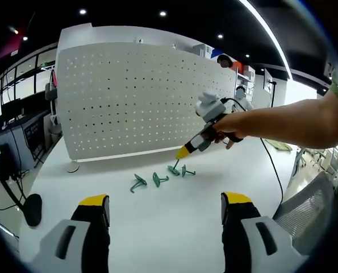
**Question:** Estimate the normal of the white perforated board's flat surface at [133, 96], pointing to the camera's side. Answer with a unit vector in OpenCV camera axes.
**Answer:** [0.43, 0.39, -0.81]

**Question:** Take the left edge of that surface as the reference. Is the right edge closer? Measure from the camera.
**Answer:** no

